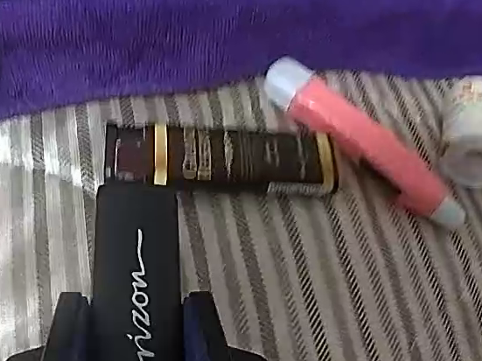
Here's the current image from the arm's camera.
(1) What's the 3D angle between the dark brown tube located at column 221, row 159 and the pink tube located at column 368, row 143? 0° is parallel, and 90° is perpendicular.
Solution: 41°
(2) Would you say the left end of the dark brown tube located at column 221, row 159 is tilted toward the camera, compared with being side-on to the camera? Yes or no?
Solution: yes
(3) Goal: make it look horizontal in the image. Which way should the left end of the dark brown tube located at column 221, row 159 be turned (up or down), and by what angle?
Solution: turn it down by 4°
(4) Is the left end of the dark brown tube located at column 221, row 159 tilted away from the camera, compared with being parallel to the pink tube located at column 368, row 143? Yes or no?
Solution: no
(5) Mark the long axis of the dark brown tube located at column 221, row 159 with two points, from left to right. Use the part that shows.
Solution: column 103, row 151 and column 339, row 167
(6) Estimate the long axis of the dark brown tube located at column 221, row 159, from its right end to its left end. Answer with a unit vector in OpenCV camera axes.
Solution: x=-0.97, y=-0.06, z=-0.22
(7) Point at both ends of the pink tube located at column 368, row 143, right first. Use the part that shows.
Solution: column 463, row 223 and column 269, row 67
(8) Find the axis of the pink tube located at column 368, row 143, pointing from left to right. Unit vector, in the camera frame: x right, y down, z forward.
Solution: x=0.77, y=0.62, z=-0.15
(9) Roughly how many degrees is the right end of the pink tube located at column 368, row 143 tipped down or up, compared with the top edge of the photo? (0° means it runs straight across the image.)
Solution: down by 39°
